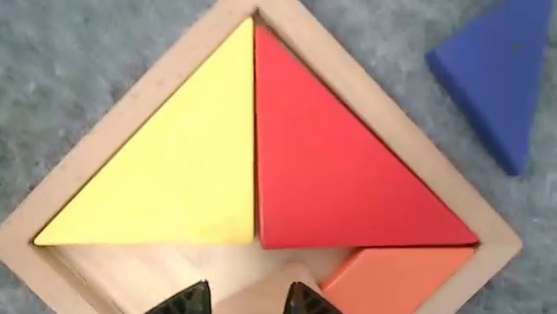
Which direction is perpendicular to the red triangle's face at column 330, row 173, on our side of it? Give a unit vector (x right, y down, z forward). (0.08, -0.06, -0.99)
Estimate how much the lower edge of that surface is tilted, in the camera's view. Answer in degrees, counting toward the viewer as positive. 2
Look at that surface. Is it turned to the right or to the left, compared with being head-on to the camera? Right.
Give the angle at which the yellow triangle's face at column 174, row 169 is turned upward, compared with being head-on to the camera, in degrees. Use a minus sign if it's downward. 3
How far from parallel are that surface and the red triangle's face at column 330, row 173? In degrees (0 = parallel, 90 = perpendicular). 3 degrees.
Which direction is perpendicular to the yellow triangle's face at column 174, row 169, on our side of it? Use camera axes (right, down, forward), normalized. (0.04, -0.08, -1.00)
